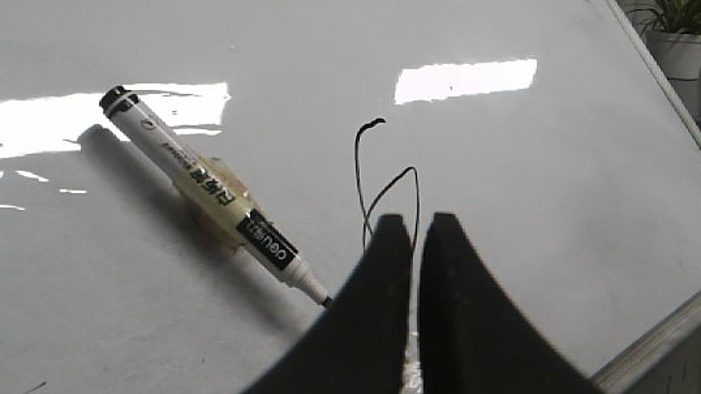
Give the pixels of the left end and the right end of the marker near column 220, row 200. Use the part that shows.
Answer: column 104, row 94 and column 330, row 301
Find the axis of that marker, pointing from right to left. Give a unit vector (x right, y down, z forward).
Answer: x=-0.73, y=-0.67, z=-0.08
